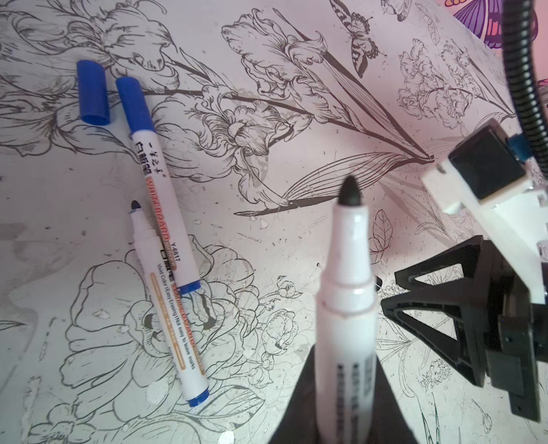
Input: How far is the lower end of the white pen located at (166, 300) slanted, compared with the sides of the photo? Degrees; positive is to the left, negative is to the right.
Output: -18
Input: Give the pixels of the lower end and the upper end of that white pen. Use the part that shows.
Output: (200, 403) and (134, 200)
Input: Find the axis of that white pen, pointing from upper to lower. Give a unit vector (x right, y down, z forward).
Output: x=0.31, y=0.95, z=-0.05
